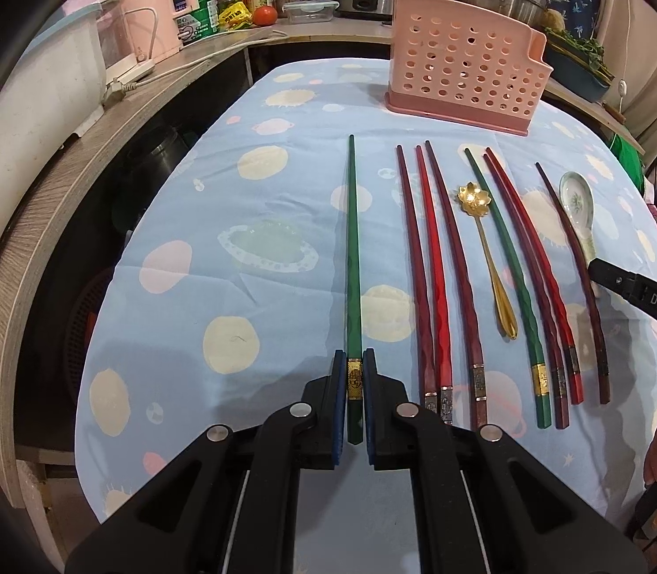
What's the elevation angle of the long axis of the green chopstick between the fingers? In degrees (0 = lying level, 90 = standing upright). 3°
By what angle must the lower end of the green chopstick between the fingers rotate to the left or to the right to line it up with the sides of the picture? Turn it 1° left
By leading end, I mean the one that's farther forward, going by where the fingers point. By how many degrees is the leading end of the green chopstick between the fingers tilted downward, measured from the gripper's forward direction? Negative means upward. -45
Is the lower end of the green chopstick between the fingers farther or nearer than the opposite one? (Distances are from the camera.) Nearer
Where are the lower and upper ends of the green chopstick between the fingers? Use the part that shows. (355, 444) and (351, 134)
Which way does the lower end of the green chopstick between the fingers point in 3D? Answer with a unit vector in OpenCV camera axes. (-0.03, 0.87, -0.49)
